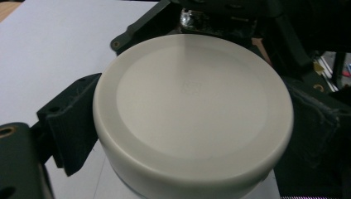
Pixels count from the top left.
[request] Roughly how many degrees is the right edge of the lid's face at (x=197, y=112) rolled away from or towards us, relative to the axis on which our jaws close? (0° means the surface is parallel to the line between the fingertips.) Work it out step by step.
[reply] Normal (right, down, forward): [0.02, -0.58, -0.81]
Line between the fingertips: [1.00, 0.00, 0.00]
Result: 1° away
